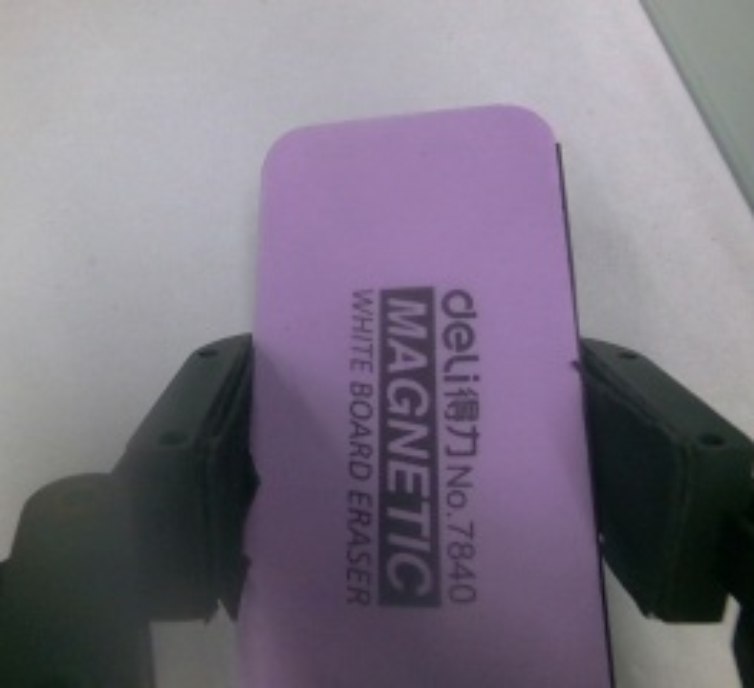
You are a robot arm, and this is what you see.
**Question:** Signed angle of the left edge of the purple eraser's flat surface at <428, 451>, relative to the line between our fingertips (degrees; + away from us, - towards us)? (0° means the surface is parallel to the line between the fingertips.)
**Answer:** 10

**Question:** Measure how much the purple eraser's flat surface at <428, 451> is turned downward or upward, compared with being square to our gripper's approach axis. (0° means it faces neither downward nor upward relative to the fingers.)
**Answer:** 32 degrees up

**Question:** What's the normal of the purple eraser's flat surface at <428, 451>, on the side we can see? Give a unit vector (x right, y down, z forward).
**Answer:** [-0.13, -0.24, -0.96]

